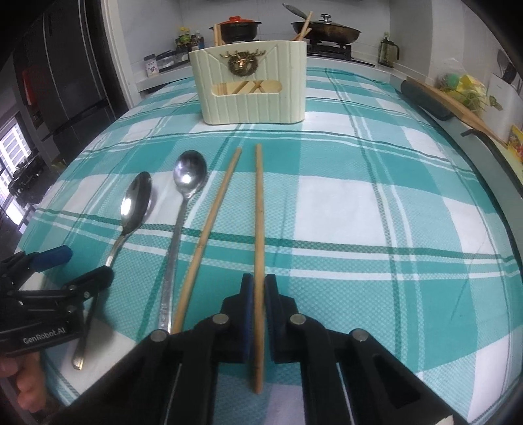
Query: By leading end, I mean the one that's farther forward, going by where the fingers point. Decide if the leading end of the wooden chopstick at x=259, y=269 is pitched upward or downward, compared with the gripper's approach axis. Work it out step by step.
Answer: Ends: upper x=259, y=144; lower x=259, y=393
Axis, lower to upper (right, down, forward): x=-0.01, y=-0.76, z=0.65
Fingers: x=-0.02, y=-0.19, z=0.98
Result: Upward.
